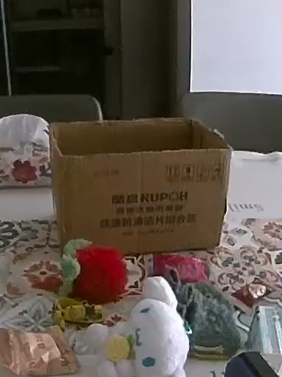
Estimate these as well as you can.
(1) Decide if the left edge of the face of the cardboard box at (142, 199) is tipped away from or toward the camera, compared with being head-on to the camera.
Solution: toward the camera
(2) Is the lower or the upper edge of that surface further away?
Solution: the lower edge
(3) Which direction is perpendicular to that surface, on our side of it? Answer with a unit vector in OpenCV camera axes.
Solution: (0.21, 0.43, -0.88)
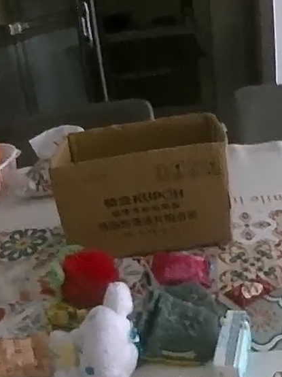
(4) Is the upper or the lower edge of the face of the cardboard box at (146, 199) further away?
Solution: the lower edge
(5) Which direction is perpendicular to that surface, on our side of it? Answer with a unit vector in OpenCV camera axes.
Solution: (-0.04, 0.44, -0.90)
